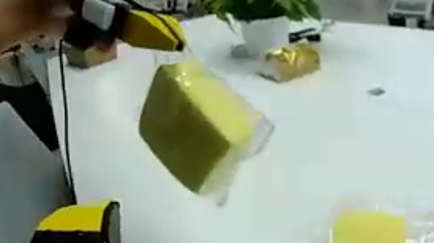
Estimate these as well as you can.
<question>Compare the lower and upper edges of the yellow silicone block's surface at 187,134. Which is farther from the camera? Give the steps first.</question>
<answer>Normal (right, down, forward): x=-0.64, y=0.12, z=-0.76
Result: lower</answer>
